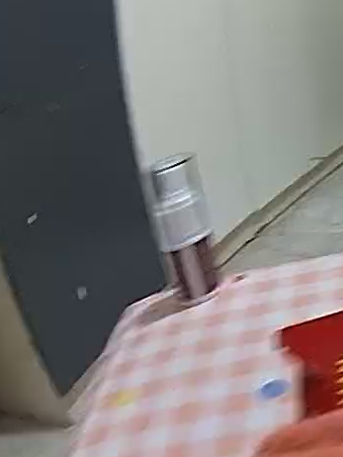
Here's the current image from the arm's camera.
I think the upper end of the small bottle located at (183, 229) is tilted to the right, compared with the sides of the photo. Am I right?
Nope
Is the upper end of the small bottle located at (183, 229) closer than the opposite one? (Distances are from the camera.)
Yep
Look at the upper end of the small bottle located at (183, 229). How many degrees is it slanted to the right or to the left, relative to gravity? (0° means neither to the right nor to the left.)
2° right
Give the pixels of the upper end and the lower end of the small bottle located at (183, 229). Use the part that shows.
(169, 157) and (201, 300)
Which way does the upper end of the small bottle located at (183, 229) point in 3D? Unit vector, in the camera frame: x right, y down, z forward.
x=-0.27, y=-0.95, z=-0.17
